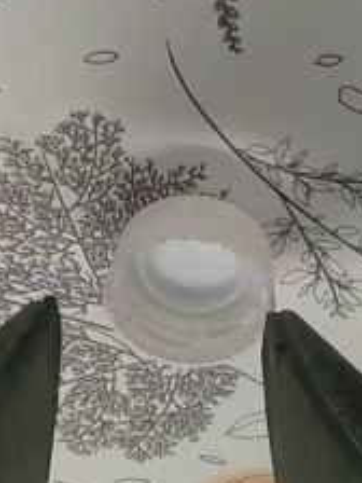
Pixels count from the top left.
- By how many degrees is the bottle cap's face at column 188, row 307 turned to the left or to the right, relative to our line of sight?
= 0 degrees
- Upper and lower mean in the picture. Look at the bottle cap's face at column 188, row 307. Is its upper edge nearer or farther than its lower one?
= nearer
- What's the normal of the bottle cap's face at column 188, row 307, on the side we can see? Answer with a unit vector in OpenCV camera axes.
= (0.00, 0.13, -0.99)
